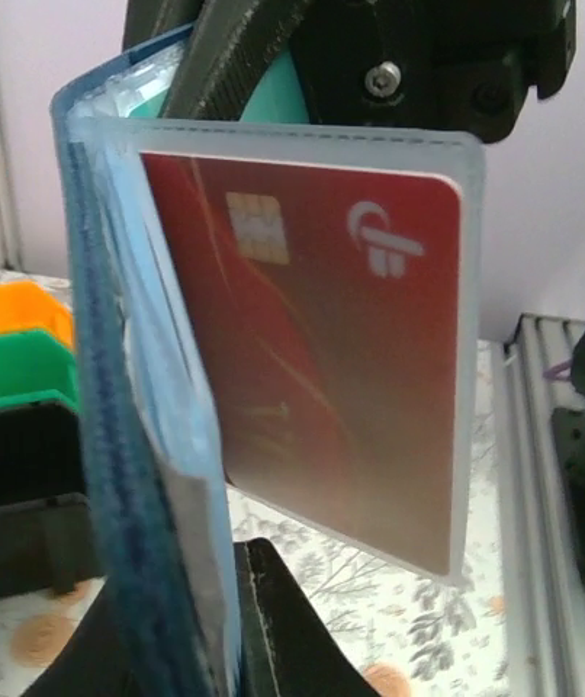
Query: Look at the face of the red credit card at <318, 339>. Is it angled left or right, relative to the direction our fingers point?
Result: Left
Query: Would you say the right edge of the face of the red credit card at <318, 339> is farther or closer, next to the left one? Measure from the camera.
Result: Closer
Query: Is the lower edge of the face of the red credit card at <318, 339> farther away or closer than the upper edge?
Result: Farther away
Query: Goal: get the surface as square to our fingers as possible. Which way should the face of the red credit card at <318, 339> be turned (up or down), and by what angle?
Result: Turn it 13° up
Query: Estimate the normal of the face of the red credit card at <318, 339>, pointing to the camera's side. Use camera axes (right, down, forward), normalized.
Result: [-0.41, 0.54, -0.74]
